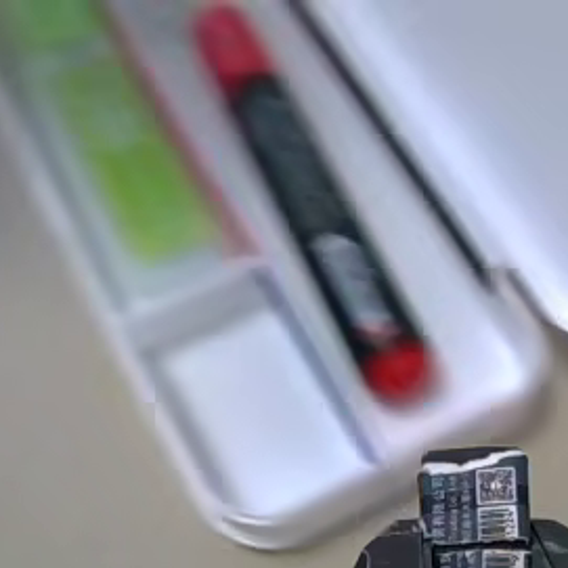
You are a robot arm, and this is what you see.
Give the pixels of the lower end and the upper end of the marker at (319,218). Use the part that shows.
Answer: (413,399) and (208,7)
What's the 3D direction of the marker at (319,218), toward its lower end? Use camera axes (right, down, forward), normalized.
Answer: (0.37, 0.76, -0.54)
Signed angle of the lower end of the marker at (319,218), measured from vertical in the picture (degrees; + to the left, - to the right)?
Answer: -28
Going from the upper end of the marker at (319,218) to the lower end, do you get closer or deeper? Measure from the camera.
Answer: Closer.
